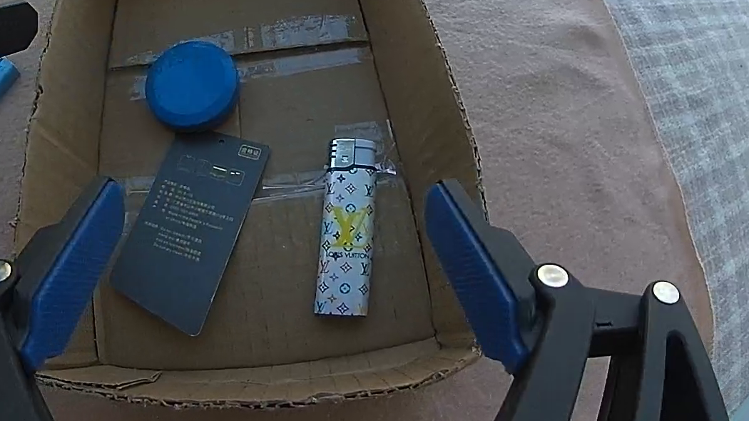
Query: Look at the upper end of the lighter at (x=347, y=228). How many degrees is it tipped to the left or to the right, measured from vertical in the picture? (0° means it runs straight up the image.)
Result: 5° right
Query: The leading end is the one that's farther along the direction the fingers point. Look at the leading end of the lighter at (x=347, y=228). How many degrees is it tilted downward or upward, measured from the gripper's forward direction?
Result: 45° up
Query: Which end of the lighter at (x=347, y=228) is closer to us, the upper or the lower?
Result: lower
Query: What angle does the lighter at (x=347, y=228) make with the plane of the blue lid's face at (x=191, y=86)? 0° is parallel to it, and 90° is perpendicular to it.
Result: 3°
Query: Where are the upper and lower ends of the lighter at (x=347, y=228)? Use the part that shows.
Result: (x=354, y=139) and (x=338, y=316)
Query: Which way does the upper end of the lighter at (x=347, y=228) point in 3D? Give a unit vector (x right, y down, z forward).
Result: [0.05, -0.98, 0.21]
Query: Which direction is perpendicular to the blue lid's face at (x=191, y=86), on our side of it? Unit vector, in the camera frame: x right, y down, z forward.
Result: [0.19, -0.15, -0.97]
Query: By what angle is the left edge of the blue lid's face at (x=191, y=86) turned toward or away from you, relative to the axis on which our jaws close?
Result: 2° away
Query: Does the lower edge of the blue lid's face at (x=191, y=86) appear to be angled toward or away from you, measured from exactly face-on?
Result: toward
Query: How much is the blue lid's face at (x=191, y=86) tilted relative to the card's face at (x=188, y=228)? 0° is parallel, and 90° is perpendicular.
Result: 8°
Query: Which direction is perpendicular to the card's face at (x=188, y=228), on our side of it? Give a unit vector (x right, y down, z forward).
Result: [0.16, -0.28, -0.94]
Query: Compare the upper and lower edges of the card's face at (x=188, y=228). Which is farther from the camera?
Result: upper
